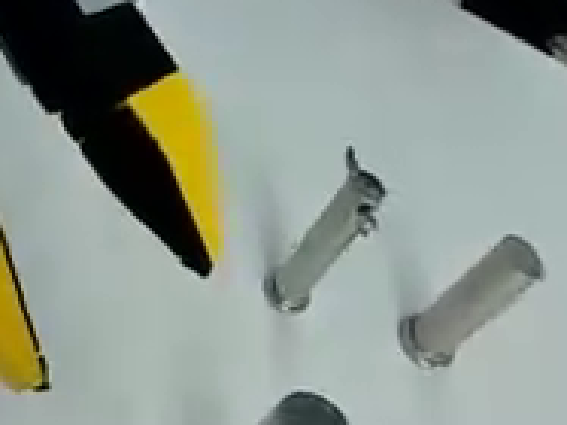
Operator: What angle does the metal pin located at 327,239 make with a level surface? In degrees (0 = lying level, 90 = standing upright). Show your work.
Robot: Ends: lower 273,306; upper 381,172
Axis, upper to lower (right, down, forward): (-0.44, 0.63, 0.64)
Up: (0.42, -0.64, -0.64)
Result: 89°
